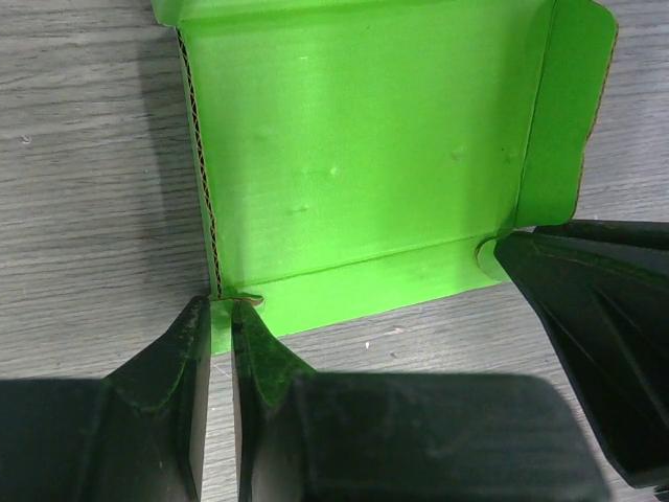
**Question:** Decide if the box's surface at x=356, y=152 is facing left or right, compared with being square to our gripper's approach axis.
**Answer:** Right.

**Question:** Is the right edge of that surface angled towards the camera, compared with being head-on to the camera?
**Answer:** No.

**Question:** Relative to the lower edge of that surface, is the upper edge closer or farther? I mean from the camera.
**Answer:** Closer.

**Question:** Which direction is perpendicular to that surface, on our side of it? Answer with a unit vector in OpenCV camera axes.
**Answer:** x=0.43, y=0.38, z=-0.82

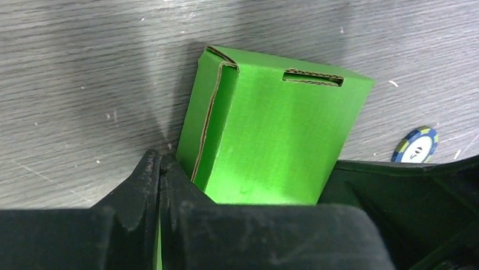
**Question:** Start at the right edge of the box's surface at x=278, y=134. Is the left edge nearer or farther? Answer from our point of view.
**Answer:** Nearer.

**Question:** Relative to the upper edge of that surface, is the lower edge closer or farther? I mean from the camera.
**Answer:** Farther.

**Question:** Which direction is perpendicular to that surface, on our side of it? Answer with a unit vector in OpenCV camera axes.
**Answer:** x=0.54, y=0.44, z=-0.72

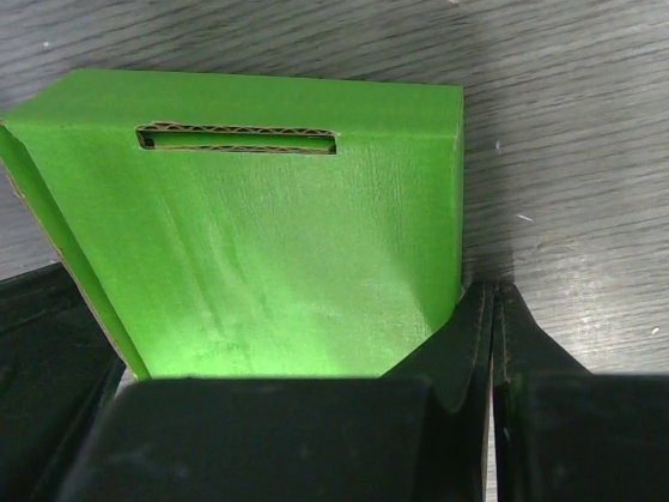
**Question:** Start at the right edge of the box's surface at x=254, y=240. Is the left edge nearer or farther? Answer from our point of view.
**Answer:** Farther.

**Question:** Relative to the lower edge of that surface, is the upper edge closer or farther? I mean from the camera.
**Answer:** Closer.

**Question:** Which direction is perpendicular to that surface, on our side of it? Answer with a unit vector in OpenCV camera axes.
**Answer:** x=-0.21, y=0.61, z=-0.76

